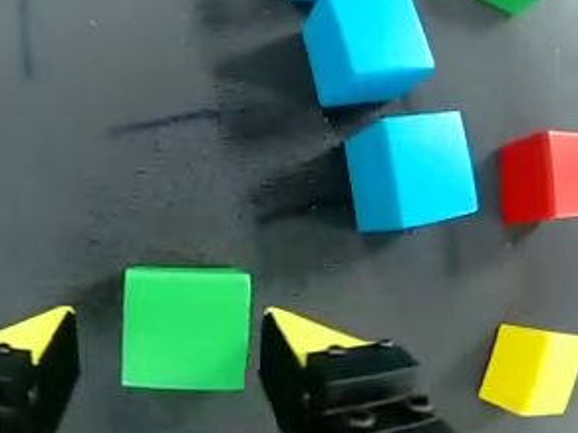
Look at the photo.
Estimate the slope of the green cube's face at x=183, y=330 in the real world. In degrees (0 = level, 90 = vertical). 1 degree.
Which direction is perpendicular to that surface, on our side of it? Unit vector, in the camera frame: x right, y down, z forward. [0.27, -0.06, -0.96]
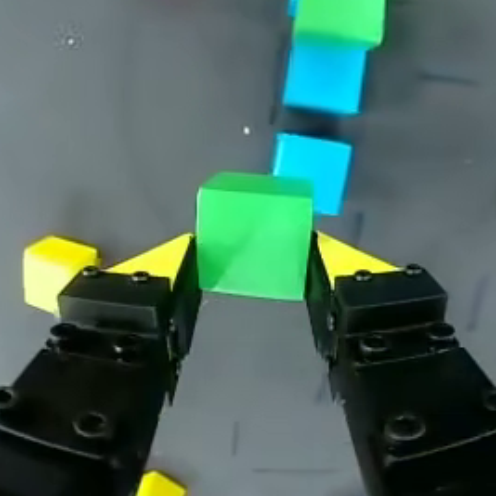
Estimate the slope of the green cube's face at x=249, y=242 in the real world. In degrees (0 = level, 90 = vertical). 4 degrees.
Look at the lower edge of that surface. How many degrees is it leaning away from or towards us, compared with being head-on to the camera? Away by 19 degrees.
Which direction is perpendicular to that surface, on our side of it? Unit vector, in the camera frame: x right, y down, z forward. [-0.13, 0.33, -0.93]
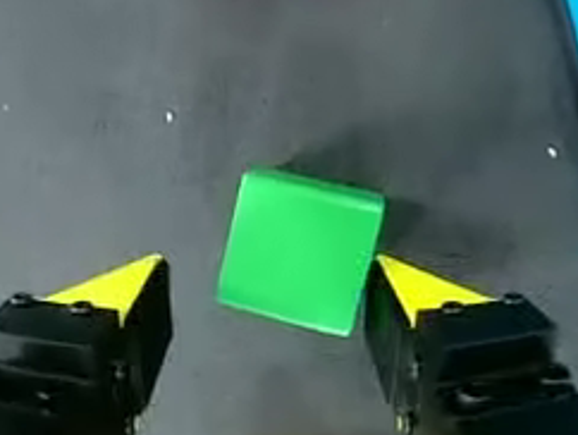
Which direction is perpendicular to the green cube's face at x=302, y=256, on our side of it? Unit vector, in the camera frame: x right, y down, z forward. [-0.18, 0.13, -0.98]
